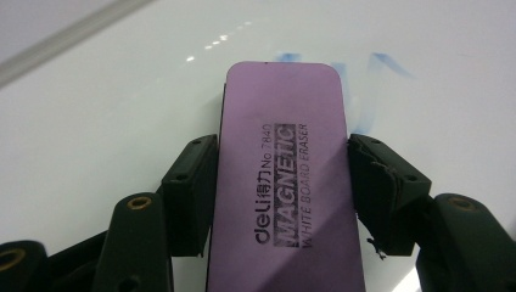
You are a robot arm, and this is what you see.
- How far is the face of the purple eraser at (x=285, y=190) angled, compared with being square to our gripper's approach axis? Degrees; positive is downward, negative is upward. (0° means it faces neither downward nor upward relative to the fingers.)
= -42
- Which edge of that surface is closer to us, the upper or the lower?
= the lower edge
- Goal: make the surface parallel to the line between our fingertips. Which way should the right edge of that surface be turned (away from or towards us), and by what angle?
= turn it away from us by 1 degree
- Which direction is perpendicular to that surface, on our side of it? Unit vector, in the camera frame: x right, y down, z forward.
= (-0.01, -0.42, -0.91)
